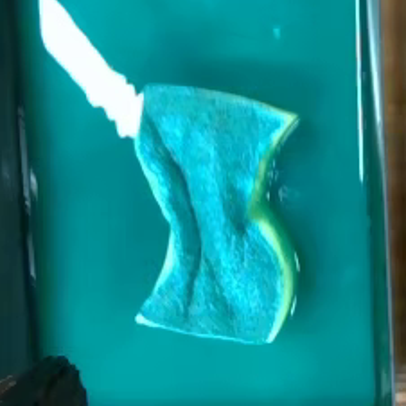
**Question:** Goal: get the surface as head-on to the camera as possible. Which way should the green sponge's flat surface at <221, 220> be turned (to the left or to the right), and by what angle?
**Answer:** Turn it 16 deg to the right

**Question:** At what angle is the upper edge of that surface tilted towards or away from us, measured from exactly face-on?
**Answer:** 7 deg towards us

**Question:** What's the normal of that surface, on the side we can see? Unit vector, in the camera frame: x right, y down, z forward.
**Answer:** [-0.30, 0.09, -0.95]

